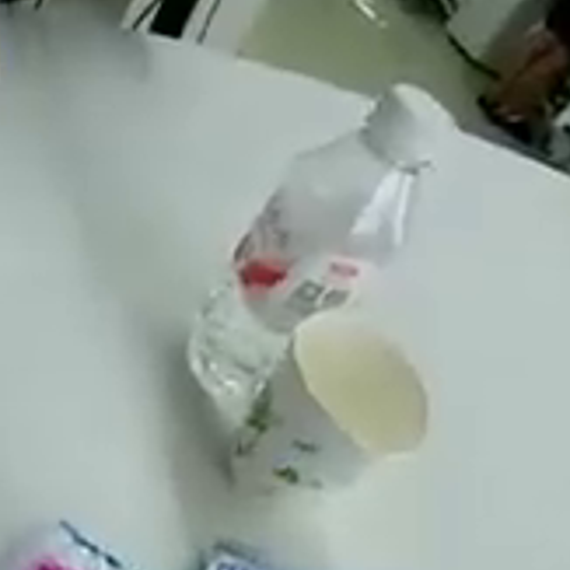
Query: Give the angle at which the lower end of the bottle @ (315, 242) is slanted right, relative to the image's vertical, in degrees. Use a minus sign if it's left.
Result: -38
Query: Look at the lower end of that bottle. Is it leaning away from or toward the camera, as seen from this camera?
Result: Away from the camera
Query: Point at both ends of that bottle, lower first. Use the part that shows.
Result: (200, 389) and (431, 98)
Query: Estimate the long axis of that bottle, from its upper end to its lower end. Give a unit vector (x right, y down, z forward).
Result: x=-0.55, y=0.70, z=0.45
